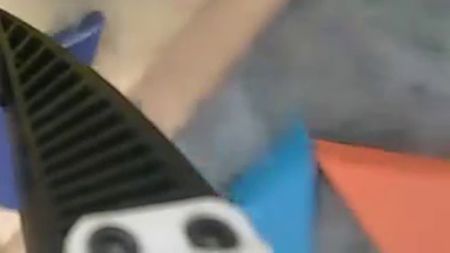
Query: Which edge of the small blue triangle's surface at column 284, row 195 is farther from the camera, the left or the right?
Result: the right edge
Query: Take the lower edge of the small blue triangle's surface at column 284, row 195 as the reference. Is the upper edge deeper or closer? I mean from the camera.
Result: closer
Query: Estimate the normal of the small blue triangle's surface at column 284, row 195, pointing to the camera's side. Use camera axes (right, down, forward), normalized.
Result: [0.26, 0.47, -0.84]
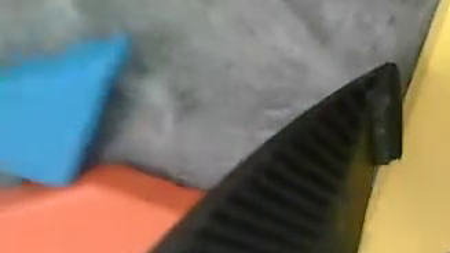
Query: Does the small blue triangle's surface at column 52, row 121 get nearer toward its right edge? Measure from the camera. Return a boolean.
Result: true
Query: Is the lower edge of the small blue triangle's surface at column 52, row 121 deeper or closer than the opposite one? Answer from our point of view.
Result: deeper
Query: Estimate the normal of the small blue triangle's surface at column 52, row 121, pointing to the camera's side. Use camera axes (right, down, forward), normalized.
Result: [-0.11, 0.58, -0.81]
